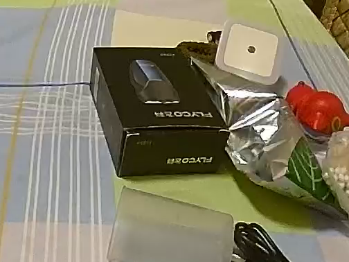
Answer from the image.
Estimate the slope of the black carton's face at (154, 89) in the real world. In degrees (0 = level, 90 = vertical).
1 degree
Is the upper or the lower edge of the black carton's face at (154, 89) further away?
Upper
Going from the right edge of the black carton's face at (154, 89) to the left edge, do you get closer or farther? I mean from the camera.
Closer
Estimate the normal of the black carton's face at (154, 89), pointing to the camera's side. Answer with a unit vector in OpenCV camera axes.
(0.17, -0.81, -0.57)
